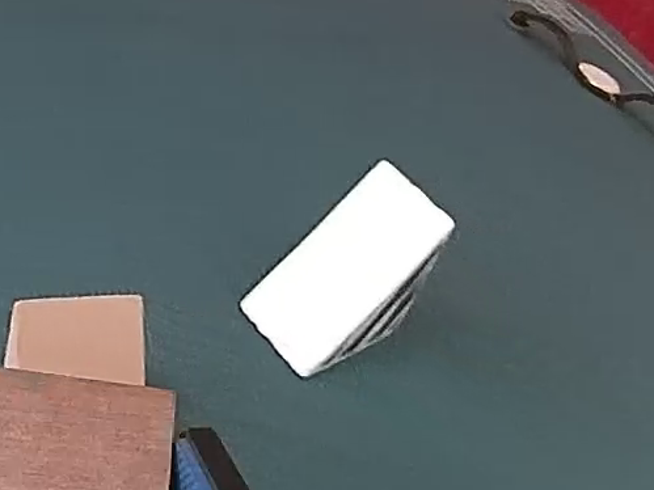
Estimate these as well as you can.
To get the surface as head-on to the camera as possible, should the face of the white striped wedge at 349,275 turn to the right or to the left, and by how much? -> Turn it 9 degrees right.
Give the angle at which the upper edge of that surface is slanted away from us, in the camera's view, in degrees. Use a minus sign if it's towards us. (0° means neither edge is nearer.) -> 17
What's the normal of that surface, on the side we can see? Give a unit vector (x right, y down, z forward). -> x=-0.18, y=-0.32, z=-0.93
